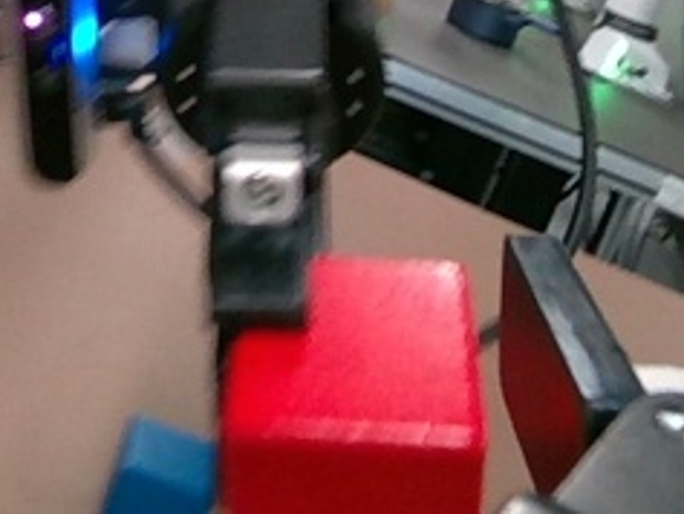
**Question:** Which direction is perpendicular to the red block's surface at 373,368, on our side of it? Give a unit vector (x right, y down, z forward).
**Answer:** x=-0.02, y=-0.74, z=-0.67

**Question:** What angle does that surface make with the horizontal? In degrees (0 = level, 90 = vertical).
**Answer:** 29°

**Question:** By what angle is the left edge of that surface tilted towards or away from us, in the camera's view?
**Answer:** 0°

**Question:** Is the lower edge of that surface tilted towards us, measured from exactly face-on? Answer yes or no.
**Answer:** yes

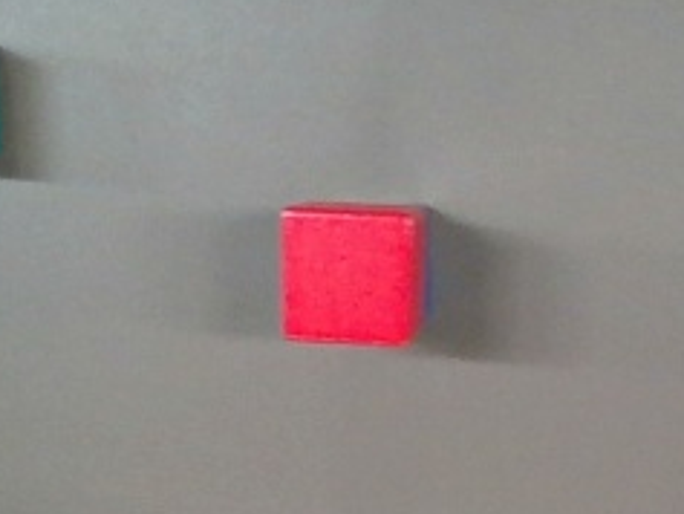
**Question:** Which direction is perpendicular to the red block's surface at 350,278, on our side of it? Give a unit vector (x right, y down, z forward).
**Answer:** x=-0.21, y=0.09, z=-0.97

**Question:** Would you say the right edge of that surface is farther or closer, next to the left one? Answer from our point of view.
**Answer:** closer

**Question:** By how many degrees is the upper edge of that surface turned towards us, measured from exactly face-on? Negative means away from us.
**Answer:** 6

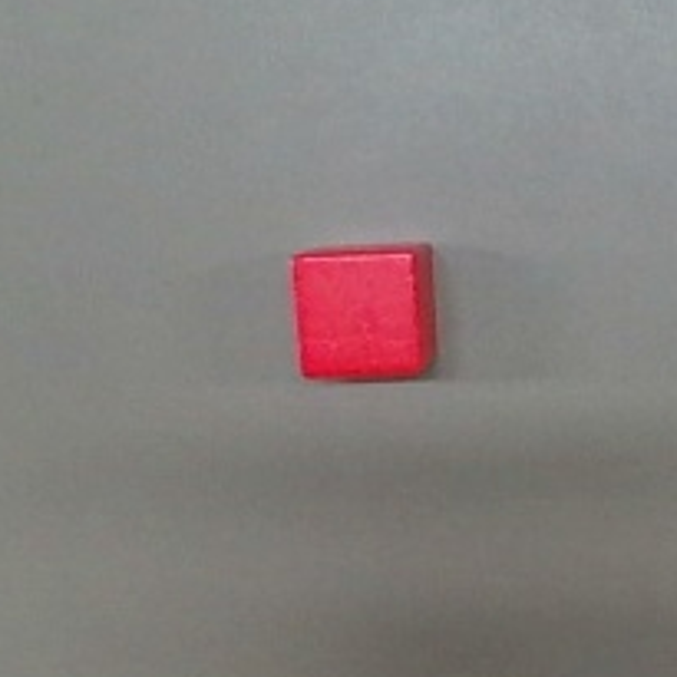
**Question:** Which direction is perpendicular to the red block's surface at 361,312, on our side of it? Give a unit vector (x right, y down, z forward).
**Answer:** x=-0.22, y=0.09, z=-0.97

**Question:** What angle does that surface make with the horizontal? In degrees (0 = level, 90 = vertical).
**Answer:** 3°

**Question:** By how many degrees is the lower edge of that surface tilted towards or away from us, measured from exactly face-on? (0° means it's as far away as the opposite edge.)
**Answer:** 4° away from us

